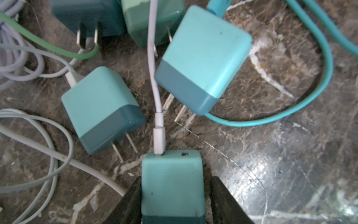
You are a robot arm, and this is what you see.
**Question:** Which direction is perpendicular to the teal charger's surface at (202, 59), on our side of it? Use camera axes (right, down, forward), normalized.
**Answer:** x=-0.39, y=0.07, z=-0.92

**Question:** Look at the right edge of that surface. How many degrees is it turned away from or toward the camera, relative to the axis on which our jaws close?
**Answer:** toward by 24°

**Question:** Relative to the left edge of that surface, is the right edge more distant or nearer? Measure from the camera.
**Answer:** nearer

